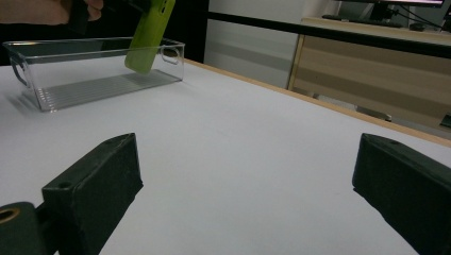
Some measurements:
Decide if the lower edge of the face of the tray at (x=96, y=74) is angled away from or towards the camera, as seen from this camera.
Away from the camera.
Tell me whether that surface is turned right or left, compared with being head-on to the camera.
Right.
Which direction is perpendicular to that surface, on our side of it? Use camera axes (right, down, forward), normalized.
[0.78, 0.40, -0.48]
